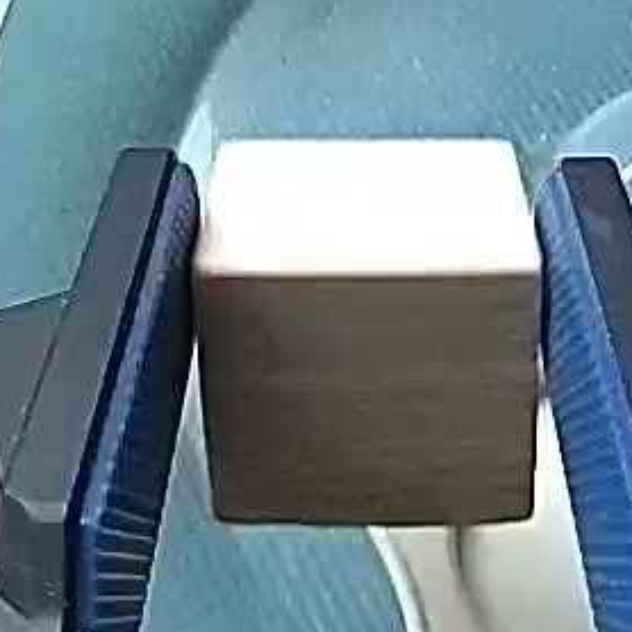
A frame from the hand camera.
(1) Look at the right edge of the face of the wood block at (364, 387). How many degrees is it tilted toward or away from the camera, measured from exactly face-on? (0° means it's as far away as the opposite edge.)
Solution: Toward by 1°
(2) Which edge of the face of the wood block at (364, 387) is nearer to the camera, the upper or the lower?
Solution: Upper
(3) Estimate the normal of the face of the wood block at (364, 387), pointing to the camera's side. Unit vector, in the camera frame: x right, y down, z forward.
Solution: x=-0.05, y=0.55, z=-0.83
